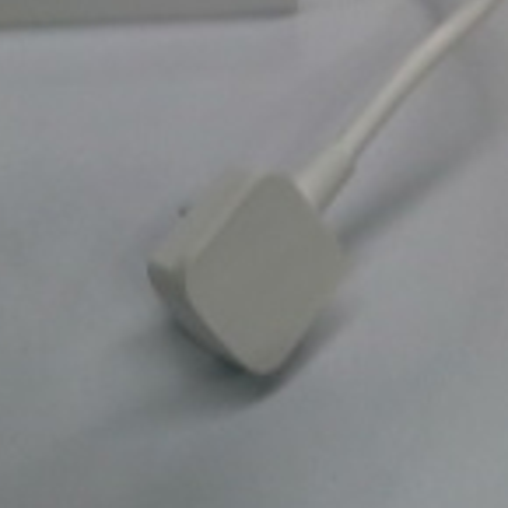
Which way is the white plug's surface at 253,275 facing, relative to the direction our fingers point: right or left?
right
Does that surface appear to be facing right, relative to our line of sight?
yes
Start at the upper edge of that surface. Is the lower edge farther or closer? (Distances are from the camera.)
farther
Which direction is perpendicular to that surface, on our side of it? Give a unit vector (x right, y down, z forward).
[0.58, 0.16, -0.80]
